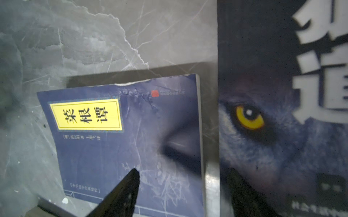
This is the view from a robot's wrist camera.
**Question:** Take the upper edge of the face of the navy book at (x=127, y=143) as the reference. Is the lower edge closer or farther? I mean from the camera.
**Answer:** farther

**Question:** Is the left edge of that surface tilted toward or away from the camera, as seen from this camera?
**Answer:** away

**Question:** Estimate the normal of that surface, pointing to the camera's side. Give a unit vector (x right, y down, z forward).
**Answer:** x=-0.30, y=0.17, z=-0.94

